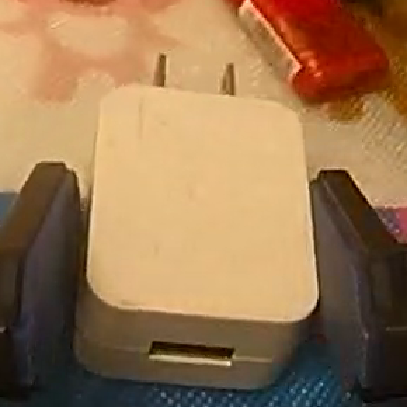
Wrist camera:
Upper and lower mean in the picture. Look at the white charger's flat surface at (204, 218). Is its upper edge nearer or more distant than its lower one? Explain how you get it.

Normal (right, down, forward): (0.14, -0.63, -0.77)
Result: More distant

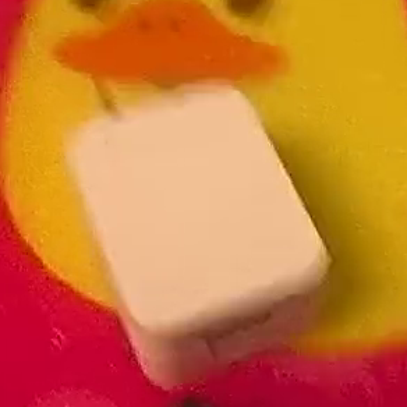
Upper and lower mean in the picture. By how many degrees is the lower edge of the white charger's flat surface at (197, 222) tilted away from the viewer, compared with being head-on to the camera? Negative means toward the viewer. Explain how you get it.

Normal (right, down, forward): (-0.05, -0.52, -0.85)
Result: -31

